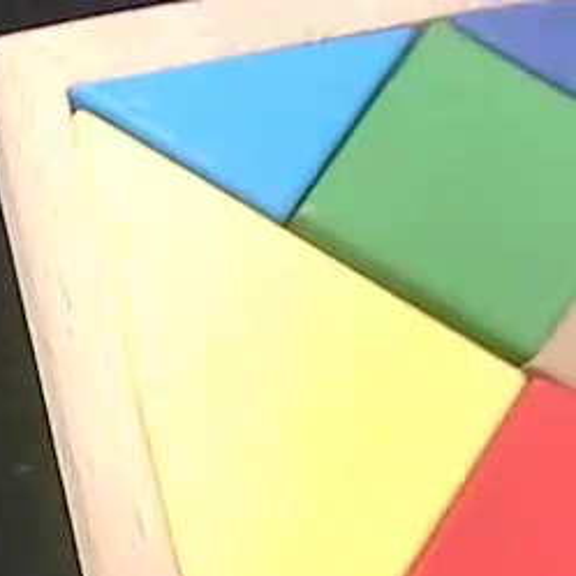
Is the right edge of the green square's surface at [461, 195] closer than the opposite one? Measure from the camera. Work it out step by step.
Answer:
Normal (right, down, forward): x=0.32, y=-0.38, z=-0.87
Result: No.
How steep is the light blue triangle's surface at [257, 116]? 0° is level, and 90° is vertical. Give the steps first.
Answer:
Normal (right, down, forward): x=0.34, y=-0.36, z=-0.87
Up: x=0.33, y=-0.35, z=-0.88
Result: 1 deg.
